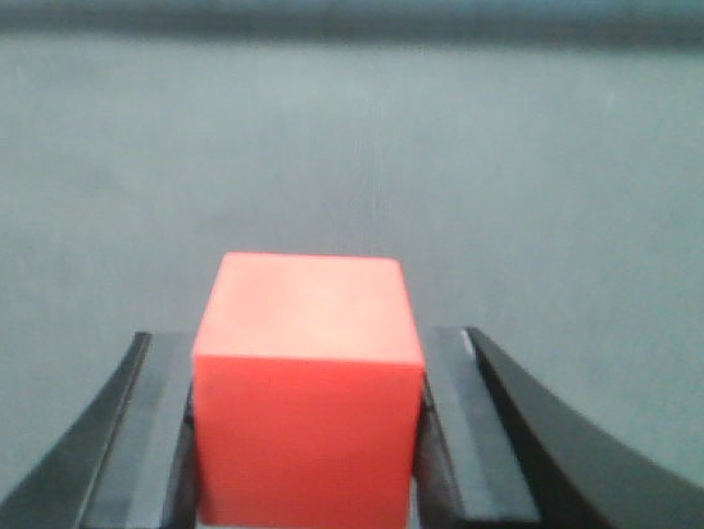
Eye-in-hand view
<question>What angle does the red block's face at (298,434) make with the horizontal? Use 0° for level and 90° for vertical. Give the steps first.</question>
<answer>Normal (right, down, forward): x=0.06, y=0.44, z=-0.90
Up: x=0.03, y=-0.78, z=-0.62
Result: 78 degrees</answer>
